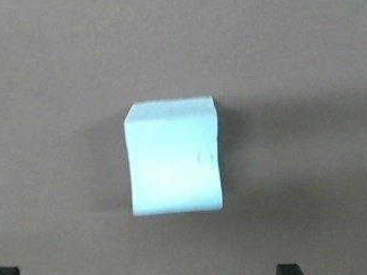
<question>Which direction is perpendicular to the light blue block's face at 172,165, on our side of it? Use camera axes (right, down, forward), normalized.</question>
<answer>(-0.06, 0.17, -0.98)</answer>
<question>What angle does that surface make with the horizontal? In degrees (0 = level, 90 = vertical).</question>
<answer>6 degrees</answer>
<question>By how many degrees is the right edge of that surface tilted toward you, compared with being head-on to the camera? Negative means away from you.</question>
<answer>5</answer>
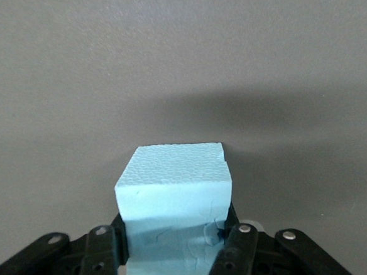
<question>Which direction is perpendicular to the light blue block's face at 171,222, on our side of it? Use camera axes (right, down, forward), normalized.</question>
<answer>(-0.02, 0.27, -0.96)</answer>
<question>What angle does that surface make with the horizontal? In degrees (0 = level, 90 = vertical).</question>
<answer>3 degrees</answer>
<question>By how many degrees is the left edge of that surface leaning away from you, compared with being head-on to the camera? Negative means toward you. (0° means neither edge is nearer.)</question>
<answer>4</answer>
